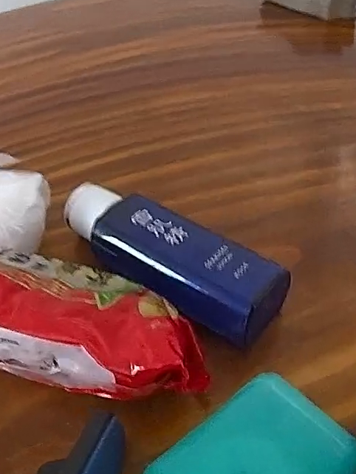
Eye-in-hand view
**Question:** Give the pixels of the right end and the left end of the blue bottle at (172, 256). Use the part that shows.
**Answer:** (276, 317) and (68, 196)

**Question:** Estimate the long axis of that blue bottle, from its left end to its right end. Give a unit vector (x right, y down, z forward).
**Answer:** [0.76, 0.42, -0.49]

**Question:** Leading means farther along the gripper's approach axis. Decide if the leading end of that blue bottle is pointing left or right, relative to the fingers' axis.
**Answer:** Left.

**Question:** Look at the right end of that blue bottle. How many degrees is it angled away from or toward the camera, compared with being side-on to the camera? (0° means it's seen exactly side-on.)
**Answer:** Toward the camera by 31 degrees.

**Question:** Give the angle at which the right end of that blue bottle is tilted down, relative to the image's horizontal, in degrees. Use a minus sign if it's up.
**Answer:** 30

